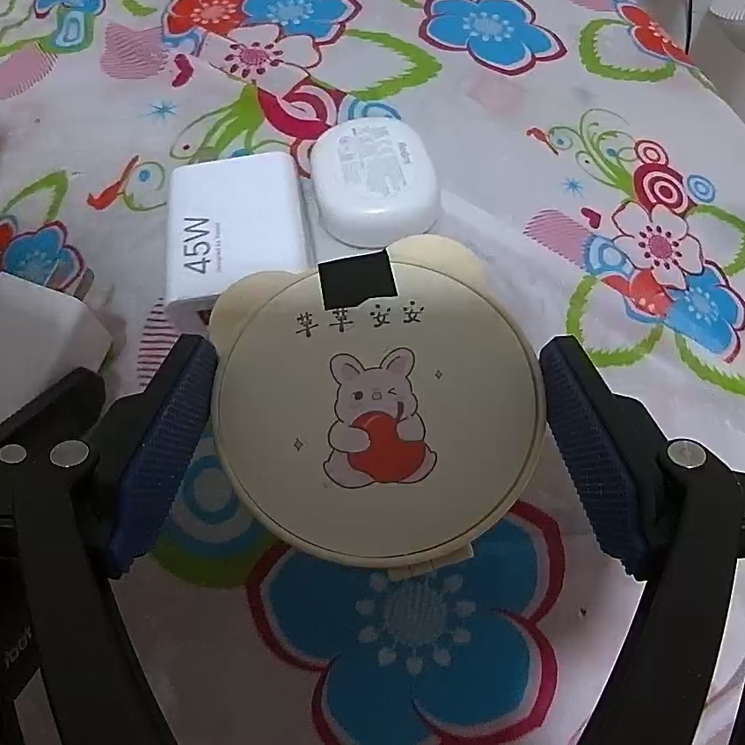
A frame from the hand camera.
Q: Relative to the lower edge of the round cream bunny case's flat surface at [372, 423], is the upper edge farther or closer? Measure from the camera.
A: Farther
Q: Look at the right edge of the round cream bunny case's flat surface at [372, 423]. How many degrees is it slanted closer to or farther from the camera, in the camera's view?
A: Closer to the camera by 4°
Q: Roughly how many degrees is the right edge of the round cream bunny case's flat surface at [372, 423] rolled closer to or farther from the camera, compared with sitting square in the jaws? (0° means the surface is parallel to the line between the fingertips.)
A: Closer to the camera by 4°
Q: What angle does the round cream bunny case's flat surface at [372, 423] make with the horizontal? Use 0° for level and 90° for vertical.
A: 5°
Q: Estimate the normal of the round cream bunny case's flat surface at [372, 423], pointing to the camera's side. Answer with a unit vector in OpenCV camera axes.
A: x=-0.08, y=-0.33, z=-0.94
